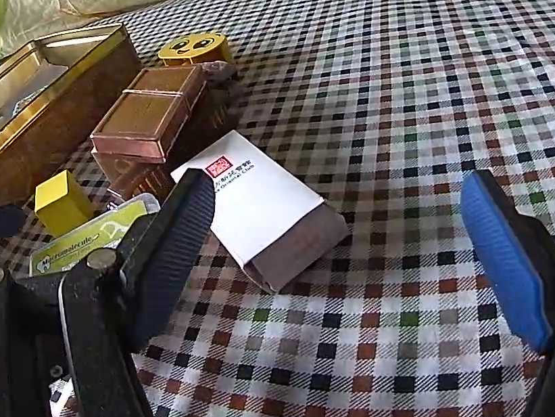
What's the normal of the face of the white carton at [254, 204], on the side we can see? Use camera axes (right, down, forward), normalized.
(-0.33, -0.64, -0.69)
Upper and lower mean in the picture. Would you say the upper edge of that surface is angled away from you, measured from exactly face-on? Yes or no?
yes
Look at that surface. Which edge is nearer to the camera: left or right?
right
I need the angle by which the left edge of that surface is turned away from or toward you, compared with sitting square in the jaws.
14° away
